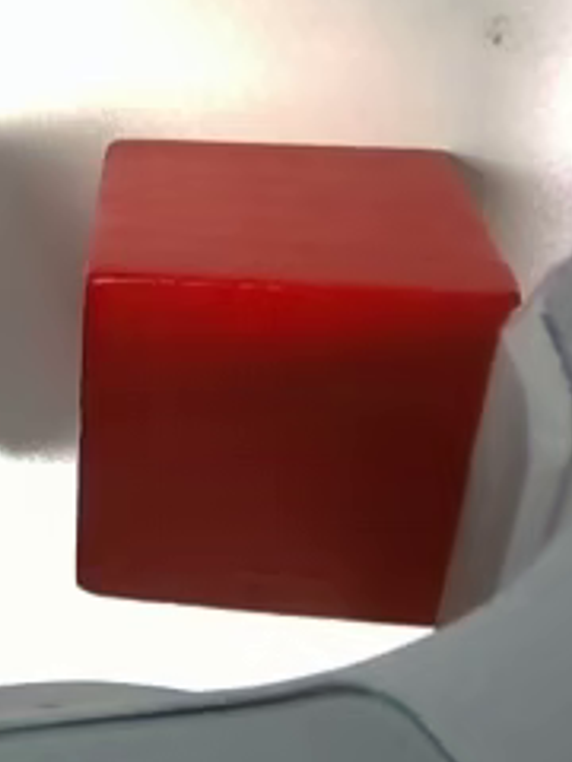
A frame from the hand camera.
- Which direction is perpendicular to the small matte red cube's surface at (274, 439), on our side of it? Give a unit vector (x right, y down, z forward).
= [0.04, 0.43, -0.90]
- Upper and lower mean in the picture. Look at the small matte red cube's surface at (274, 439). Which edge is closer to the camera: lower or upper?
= Upper.
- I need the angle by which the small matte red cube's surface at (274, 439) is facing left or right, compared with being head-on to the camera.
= 2 deg right.
